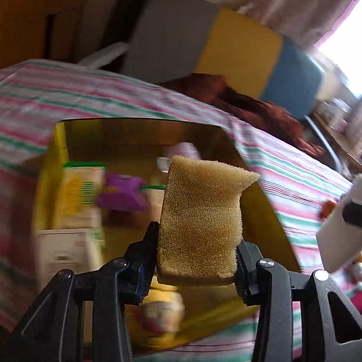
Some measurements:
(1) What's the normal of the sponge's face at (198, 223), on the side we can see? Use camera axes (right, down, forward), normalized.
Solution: [-0.06, -0.62, -0.78]
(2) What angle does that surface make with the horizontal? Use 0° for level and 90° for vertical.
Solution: 21°
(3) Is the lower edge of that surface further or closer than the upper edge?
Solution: Closer
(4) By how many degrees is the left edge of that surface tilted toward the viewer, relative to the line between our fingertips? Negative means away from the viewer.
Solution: -2
